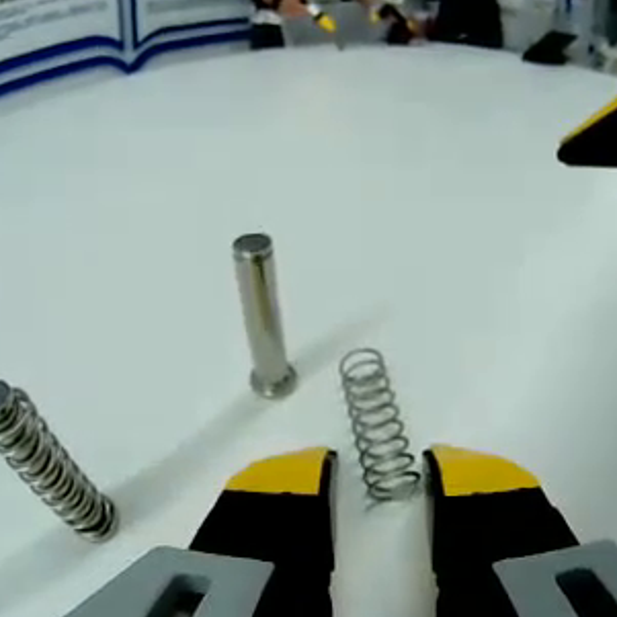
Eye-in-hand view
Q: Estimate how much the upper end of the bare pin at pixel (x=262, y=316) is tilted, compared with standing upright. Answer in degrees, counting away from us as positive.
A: -1
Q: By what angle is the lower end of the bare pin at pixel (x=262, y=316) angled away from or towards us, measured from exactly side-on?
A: 42° away
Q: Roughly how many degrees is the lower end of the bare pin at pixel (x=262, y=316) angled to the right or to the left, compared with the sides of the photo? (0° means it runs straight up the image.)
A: 10° right
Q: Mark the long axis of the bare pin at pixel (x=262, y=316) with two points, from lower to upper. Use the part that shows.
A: (x=278, y=397) and (x=248, y=234)
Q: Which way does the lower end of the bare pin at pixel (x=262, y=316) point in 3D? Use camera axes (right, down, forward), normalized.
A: [0.07, 0.76, 0.64]
